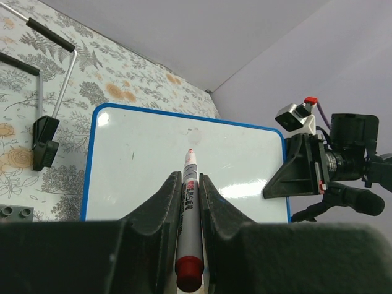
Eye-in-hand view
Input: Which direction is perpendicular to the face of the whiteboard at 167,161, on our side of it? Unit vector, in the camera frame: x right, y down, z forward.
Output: [0.40, -0.23, -0.89]
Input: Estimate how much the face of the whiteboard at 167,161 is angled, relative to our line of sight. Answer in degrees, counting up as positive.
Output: 10
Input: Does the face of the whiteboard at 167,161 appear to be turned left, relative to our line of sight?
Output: No
